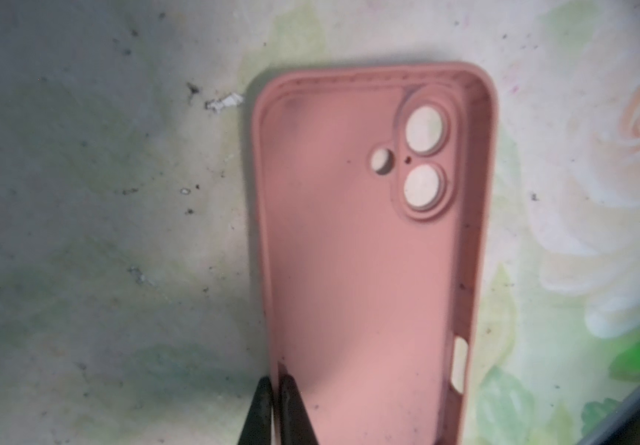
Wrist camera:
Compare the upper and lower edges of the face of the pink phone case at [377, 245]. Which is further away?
Lower.
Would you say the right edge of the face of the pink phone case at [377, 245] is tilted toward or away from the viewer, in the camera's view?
Away.
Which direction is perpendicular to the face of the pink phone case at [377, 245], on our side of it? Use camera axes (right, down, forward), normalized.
x=0.24, y=0.14, z=-0.96
